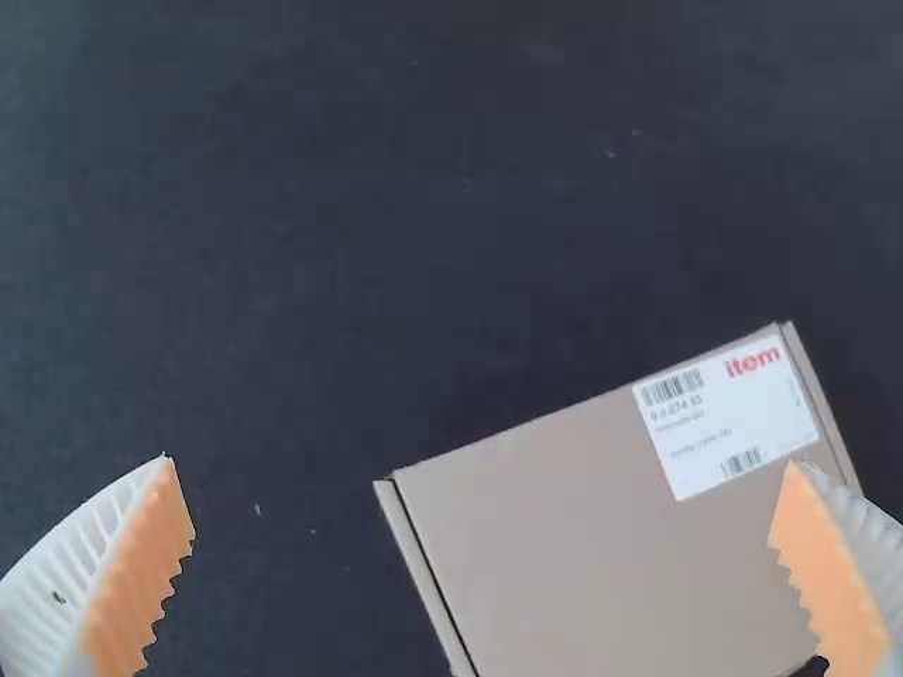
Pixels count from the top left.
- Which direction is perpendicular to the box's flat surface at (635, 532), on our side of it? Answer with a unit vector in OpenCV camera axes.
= [0.05, -0.30, -0.95]
